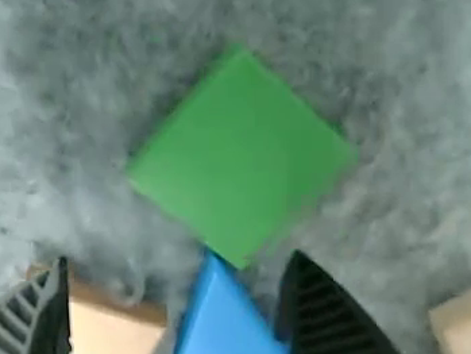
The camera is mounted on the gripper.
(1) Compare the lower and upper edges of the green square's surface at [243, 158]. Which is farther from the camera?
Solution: Lower
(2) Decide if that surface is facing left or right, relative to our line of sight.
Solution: Right
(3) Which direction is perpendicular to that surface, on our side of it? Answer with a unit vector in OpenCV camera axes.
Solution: (0.20, 0.32, -0.93)
